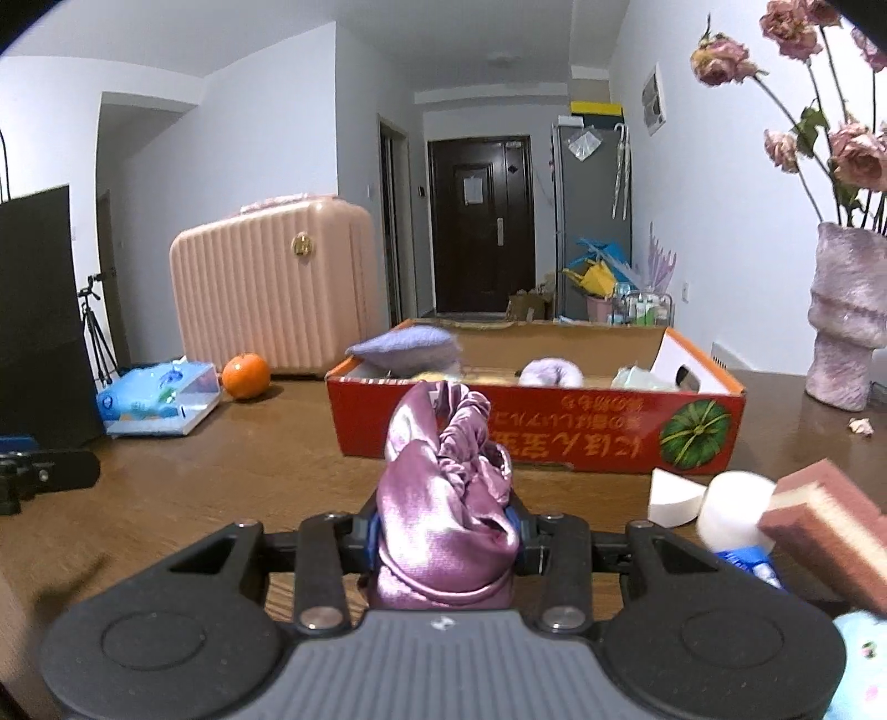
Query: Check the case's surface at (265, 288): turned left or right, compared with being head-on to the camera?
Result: left
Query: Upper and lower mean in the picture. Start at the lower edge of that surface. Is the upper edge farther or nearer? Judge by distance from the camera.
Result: nearer
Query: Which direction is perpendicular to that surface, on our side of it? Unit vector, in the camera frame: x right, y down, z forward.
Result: x=-0.19, y=0.29, z=-0.94
